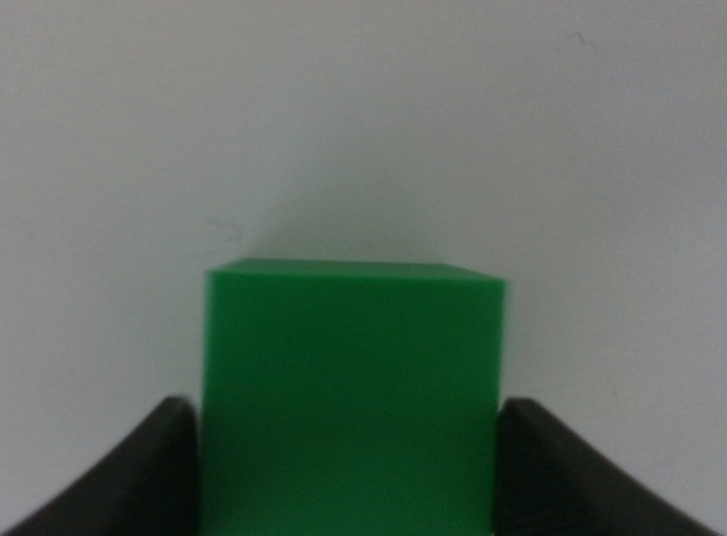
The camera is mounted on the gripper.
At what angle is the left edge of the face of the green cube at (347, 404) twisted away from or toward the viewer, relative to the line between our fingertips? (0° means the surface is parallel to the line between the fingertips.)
3° toward

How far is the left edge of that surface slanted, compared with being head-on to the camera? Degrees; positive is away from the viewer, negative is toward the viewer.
-6

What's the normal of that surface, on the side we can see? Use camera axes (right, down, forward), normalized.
[0.13, 0.02, -0.99]

